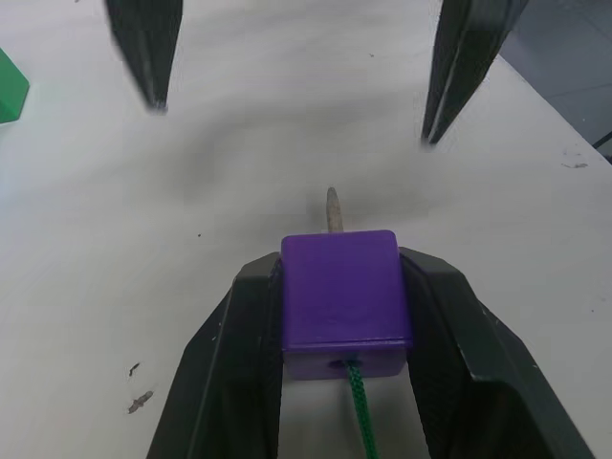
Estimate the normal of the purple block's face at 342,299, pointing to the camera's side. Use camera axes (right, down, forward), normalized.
(-0.07, -0.54, -0.84)

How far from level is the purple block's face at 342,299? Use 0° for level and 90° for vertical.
2°

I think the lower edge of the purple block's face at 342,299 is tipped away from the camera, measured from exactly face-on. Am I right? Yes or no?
no

